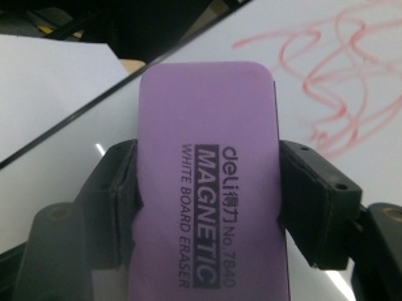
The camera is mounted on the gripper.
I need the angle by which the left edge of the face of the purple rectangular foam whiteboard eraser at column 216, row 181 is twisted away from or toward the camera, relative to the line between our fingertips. 3 deg away.
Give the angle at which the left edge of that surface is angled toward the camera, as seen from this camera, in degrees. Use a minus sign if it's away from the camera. 5
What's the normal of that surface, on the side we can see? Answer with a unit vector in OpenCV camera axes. [0.03, -0.10, -0.99]
